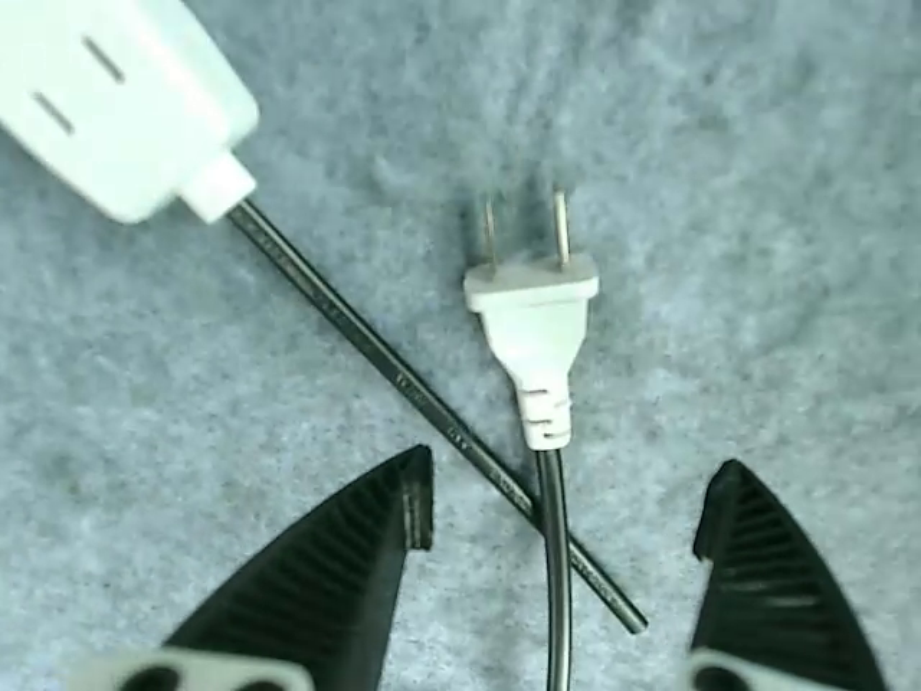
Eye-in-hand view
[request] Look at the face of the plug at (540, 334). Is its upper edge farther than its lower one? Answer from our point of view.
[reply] No.
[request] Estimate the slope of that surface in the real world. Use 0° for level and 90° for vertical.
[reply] 6 degrees.
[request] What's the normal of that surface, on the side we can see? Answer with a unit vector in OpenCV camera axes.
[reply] [0.01, 0.50, -0.86]
